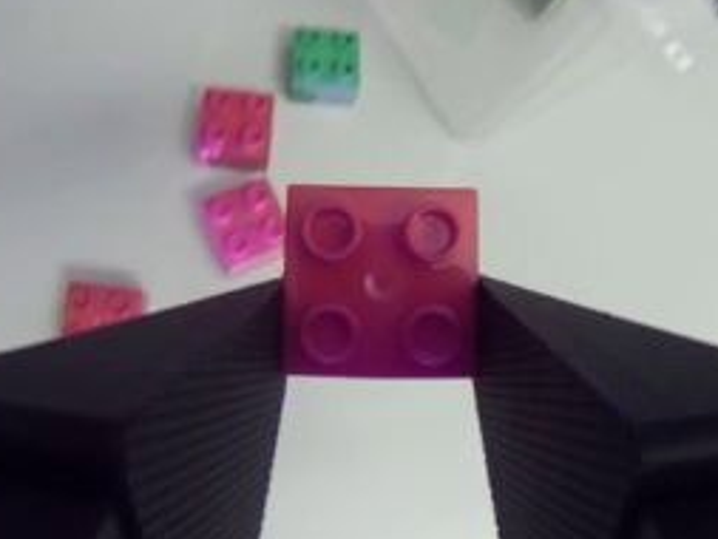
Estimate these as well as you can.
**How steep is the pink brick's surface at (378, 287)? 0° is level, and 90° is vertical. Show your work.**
Normal (right, down, forward): (-0.02, 0.07, -1.00)
Up: (0.17, -0.21, -0.96)
Result: 20°

